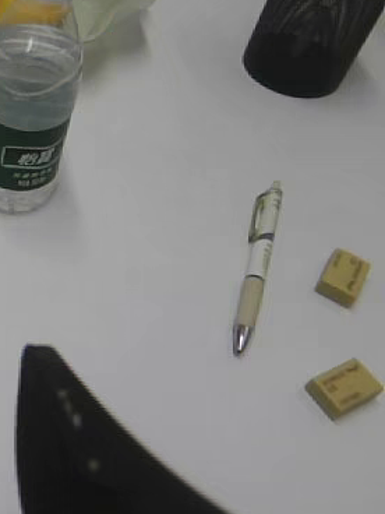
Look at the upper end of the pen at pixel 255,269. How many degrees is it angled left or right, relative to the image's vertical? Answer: 10° right
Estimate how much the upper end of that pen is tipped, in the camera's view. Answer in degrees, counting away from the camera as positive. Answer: 43
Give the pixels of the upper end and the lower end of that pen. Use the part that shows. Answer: 272,181 and 239,356
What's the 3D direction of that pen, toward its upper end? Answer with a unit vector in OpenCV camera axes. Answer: [0.19, -0.72, 0.67]
